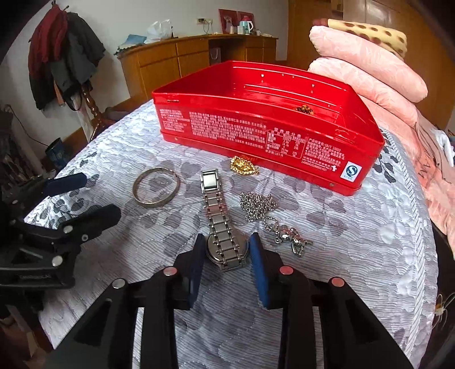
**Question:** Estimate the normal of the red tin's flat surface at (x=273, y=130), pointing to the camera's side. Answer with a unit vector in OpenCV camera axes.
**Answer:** [-0.43, 0.68, -0.59]

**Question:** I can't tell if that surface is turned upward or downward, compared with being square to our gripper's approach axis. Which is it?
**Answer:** Downward.

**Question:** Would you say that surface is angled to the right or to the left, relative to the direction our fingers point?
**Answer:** To the left.

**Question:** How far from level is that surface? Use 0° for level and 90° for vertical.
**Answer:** 90°.

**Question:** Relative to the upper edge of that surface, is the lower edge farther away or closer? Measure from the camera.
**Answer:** Farther away.

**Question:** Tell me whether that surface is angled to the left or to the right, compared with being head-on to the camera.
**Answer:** To the left.

